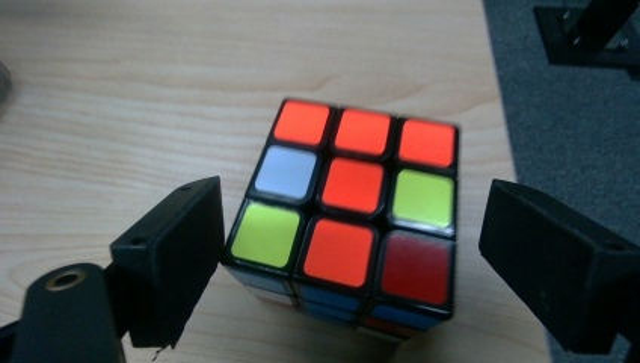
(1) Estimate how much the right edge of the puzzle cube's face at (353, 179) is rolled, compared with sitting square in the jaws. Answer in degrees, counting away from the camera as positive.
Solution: -4
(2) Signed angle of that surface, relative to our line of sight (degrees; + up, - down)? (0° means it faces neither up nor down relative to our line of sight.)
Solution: 30
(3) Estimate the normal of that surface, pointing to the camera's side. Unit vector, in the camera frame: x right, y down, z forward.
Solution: x=-0.06, y=-0.49, z=-0.87
